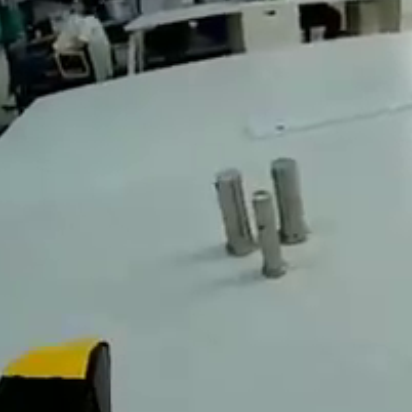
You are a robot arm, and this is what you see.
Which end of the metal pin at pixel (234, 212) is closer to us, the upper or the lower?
upper
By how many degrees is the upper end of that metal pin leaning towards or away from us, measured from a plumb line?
1 degree away
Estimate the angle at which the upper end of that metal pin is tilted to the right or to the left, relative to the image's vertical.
11 degrees left
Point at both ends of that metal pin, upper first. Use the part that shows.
(225, 169) and (242, 255)
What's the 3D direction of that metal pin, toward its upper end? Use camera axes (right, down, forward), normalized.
[-0.19, -0.86, -0.47]
